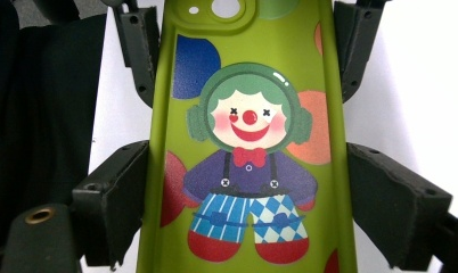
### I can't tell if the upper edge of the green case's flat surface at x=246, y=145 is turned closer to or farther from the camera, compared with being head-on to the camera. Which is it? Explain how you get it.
Normal (right, down, forward): [0.04, -0.27, -0.96]
Result: farther

